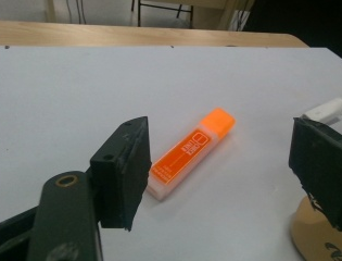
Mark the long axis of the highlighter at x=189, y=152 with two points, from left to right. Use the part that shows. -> x=149, y=191 and x=228, y=113
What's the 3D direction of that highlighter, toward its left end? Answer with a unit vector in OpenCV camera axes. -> x=-0.63, y=0.51, z=-0.59
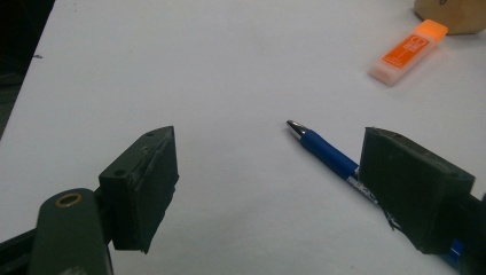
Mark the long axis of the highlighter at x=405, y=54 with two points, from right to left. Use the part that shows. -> x=440, y=23 and x=376, y=81
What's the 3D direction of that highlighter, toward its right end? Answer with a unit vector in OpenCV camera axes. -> x=0.73, y=-0.55, z=0.41
